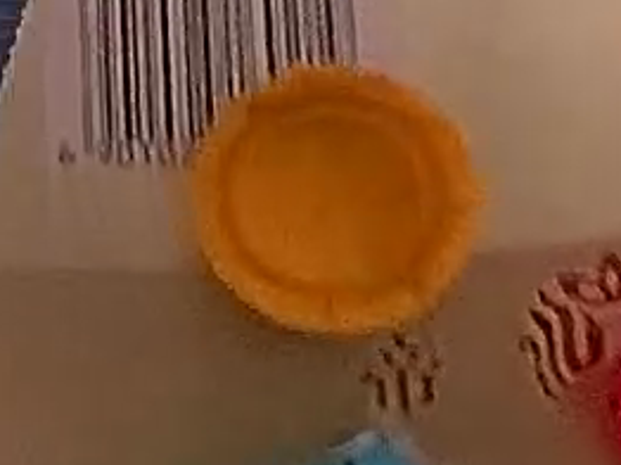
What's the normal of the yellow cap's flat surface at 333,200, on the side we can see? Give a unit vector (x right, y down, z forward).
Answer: [0.01, 0.20, -0.98]
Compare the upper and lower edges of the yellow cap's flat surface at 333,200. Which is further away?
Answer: the lower edge
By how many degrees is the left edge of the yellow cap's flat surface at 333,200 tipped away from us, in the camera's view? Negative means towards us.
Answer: -1
